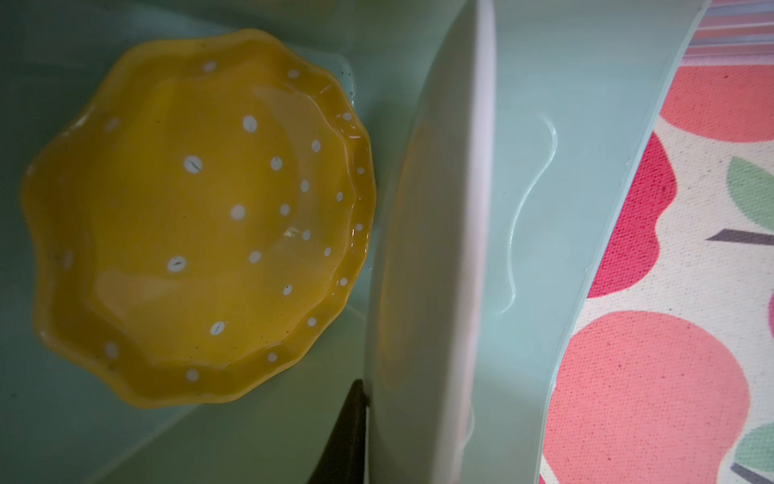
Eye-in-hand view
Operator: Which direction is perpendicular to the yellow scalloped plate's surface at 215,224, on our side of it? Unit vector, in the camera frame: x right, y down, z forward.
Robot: (0.83, 0.27, -0.48)
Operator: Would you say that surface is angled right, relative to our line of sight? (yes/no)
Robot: yes
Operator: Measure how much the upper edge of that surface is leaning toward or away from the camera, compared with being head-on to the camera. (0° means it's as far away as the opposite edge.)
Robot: 15° toward the camera
